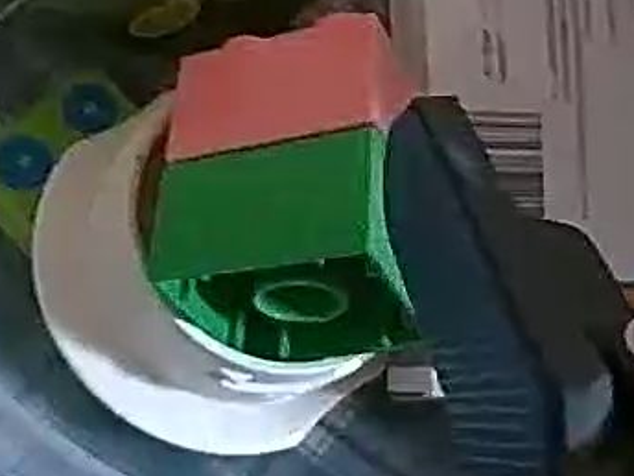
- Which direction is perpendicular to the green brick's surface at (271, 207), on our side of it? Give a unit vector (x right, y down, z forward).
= (-0.31, -0.31, -0.90)
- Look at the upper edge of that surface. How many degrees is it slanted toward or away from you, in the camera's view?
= 21 degrees away from me
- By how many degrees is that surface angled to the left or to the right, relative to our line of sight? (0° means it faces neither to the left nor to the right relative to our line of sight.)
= 21 degrees to the left
